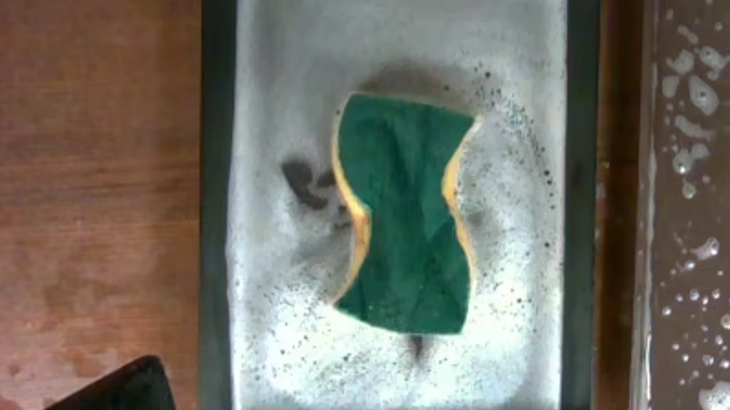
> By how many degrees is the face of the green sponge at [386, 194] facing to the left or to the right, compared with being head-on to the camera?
4 degrees right
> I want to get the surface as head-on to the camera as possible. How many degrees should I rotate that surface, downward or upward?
turn it 2 degrees up
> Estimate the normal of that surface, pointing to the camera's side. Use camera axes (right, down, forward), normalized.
x=0.03, y=0.05, z=-1.00
